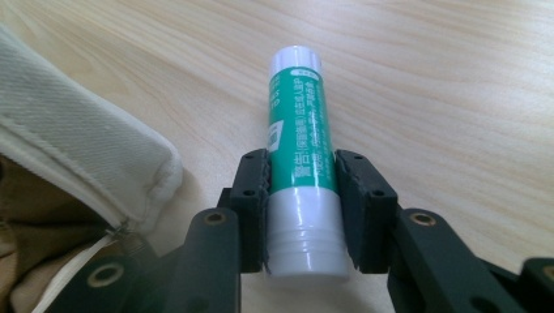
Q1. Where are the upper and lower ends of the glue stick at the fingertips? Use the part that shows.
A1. (296, 45) and (307, 285)

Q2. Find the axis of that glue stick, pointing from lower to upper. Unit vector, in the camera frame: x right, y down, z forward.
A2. [0.00, -0.86, 0.51]

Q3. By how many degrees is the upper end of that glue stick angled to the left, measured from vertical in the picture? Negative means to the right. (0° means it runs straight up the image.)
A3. 3

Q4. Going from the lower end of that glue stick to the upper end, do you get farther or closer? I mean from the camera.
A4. farther

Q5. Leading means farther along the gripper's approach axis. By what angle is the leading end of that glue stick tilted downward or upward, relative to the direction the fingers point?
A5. 41 degrees upward

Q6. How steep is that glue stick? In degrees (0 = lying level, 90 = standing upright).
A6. 0 degrees

